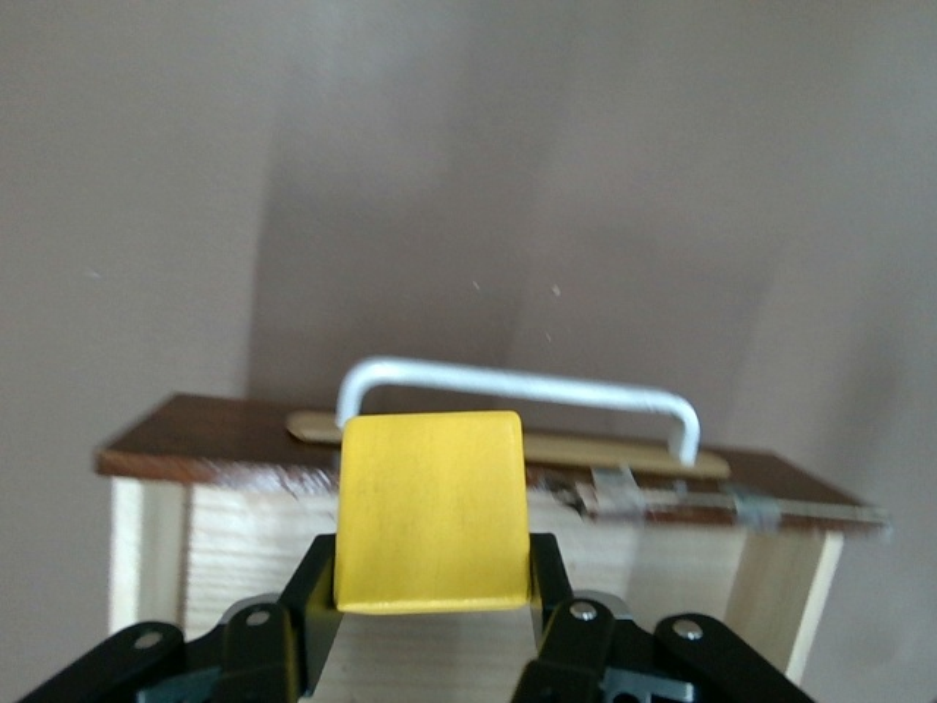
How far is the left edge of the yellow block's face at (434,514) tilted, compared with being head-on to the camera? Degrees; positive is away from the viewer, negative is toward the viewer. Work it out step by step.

Normal (right, down, forward): (-0.01, -0.33, -0.94)
Result: 4

